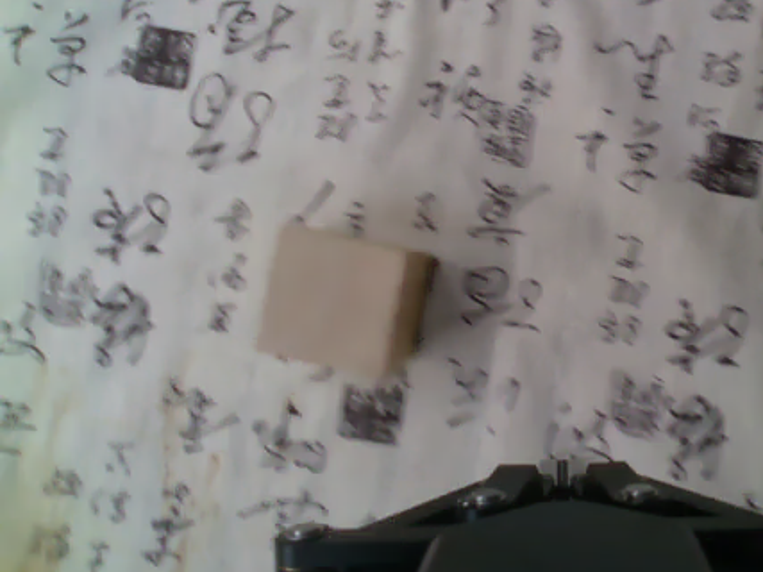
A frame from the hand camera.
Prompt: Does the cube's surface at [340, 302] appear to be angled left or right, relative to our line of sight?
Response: left

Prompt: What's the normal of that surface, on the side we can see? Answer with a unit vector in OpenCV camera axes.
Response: [-0.24, 0.02, -0.97]

